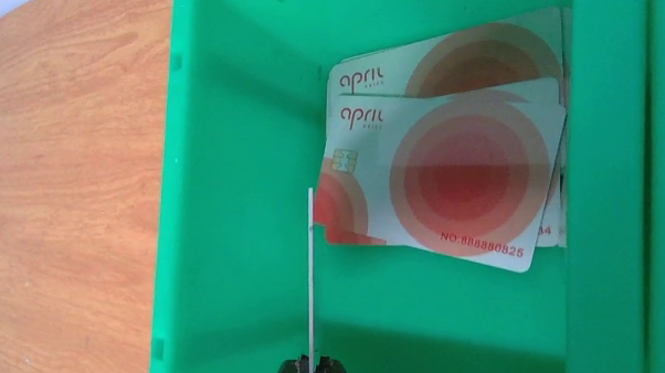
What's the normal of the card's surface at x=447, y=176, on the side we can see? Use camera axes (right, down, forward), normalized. [-0.52, -0.10, -0.85]
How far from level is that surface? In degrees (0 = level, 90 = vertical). 3 degrees
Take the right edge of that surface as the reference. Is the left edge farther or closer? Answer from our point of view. farther
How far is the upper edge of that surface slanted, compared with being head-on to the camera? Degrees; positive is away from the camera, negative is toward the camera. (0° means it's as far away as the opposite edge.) 7
